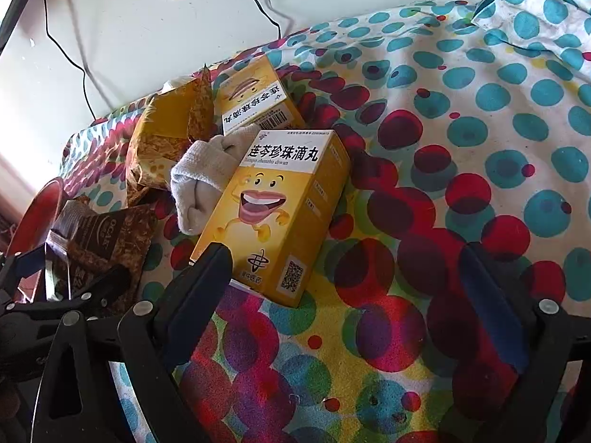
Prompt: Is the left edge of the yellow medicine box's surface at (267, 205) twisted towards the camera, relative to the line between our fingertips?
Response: nope

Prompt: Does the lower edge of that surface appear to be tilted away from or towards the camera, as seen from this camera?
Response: towards the camera

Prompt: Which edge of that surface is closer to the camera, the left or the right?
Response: the right edge

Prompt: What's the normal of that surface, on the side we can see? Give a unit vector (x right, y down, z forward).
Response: x=-0.44, y=-0.45, z=-0.78

